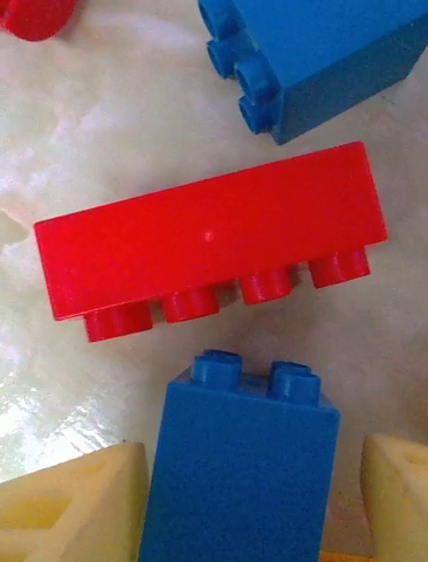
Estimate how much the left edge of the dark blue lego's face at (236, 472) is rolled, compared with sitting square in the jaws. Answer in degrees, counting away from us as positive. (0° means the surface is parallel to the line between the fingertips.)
1
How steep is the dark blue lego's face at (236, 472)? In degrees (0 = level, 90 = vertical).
1°
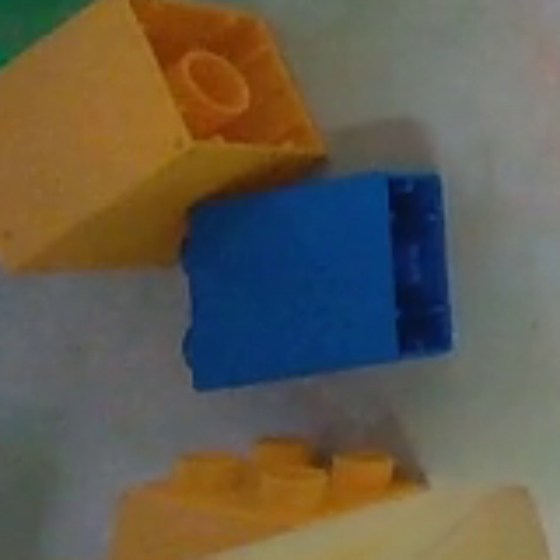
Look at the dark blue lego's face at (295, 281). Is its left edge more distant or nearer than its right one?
more distant
